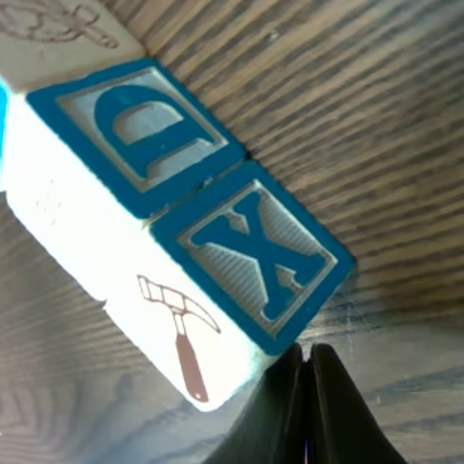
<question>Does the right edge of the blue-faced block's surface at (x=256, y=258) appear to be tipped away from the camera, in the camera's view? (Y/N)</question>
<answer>Y</answer>
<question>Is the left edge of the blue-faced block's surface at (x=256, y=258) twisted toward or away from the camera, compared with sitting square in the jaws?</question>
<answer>Toward</answer>
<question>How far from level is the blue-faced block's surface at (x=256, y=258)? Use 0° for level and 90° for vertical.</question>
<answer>90°</answer>
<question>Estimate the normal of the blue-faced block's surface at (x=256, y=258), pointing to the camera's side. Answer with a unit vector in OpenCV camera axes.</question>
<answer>(0.40, -0.51, -0.76)</answer>
